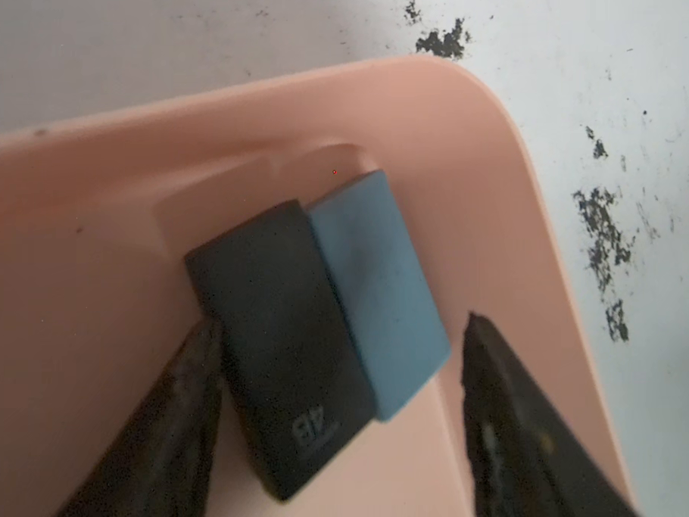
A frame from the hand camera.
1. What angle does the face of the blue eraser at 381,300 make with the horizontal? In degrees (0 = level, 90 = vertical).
2°
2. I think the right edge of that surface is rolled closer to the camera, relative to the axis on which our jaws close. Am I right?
no
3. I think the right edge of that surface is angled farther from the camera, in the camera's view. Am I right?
yes
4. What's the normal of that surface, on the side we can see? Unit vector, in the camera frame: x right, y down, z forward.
[0.53, -0.02, -0.85]
